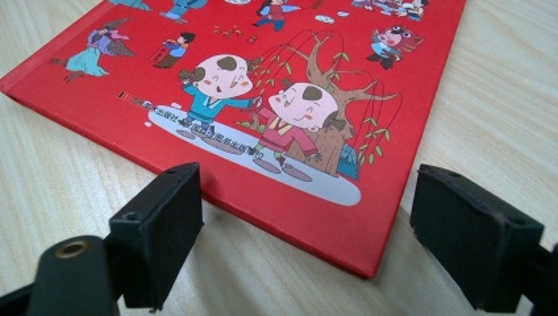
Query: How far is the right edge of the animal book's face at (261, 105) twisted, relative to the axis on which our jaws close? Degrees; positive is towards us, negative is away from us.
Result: 2
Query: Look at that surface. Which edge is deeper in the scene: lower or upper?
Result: the upper edge
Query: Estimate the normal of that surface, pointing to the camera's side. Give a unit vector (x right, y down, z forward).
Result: (-0.03, -0.49, -0.87)
